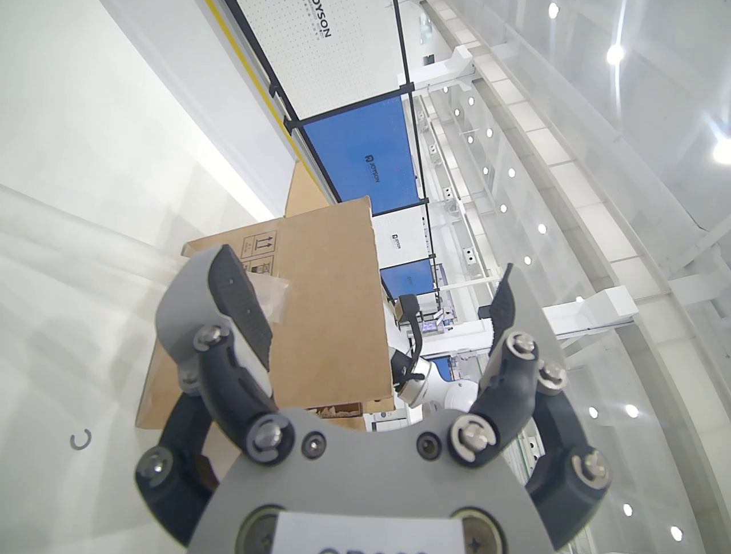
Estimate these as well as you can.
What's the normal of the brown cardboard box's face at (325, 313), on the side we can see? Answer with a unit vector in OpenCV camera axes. [-0.26, -0.39, -0.88]
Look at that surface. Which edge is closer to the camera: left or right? the right edge
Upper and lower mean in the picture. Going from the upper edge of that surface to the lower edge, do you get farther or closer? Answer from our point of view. closer
